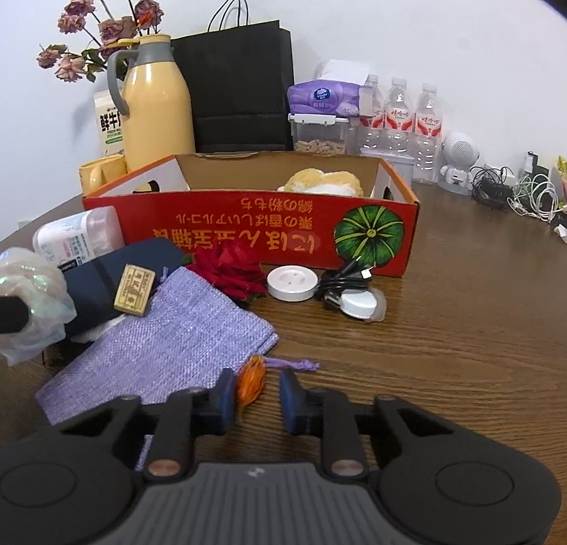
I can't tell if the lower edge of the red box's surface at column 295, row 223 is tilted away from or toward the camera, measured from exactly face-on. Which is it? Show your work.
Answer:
Normal (right, down, forward): x=-0.15, y=0.55, z=-0.82
Result: away
